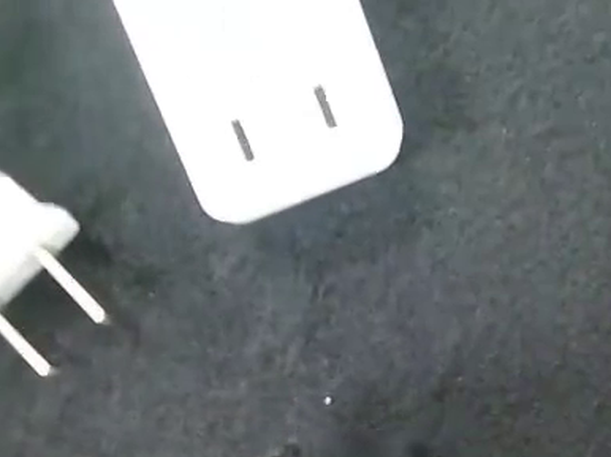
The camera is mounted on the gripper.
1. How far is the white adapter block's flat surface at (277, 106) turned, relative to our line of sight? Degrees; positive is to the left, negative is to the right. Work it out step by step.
Normal (right, down, forward): x=-0.14, y=0.16, z=-0.98
Result: 10
